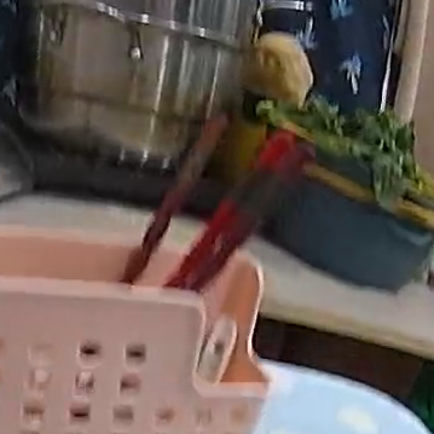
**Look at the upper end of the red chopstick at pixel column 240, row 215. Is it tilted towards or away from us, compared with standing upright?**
Away

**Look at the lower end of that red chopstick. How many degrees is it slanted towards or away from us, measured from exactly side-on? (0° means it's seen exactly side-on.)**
Towards by 3 degrees

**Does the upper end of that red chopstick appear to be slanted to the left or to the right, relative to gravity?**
Right

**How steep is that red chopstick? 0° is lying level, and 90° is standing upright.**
62 degrees

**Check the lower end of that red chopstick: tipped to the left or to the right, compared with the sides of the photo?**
Left

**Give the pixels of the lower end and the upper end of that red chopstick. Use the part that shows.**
column 177, row 295 and column 301, row 136

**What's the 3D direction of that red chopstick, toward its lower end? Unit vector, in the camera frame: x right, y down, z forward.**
x=-0.62, y=0.78, z=-0.02

